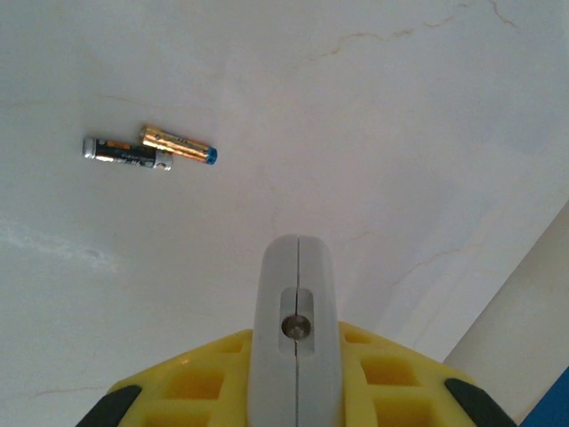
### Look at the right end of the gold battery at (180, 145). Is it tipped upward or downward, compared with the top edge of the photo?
Downward.

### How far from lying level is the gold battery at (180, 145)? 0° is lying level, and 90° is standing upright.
1°.

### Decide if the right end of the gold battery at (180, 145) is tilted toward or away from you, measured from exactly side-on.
Away from me.

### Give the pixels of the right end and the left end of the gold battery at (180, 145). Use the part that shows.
(217, 157) and (139, 132)

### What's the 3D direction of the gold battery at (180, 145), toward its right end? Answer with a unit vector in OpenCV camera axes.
[0.76, 0.18, 0.62]

